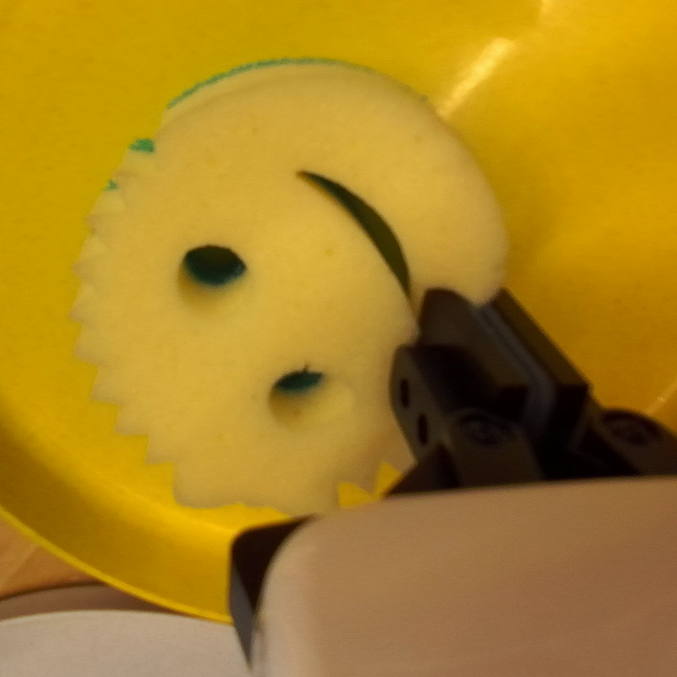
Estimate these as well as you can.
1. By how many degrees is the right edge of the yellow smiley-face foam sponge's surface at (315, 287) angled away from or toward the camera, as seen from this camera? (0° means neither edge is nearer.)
away by 5 degrees
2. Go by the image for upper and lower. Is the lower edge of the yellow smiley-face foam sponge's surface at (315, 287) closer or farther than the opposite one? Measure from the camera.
farther
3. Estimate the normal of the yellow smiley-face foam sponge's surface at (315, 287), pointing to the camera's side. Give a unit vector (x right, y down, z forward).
(0.12, 0.36, -0.92)
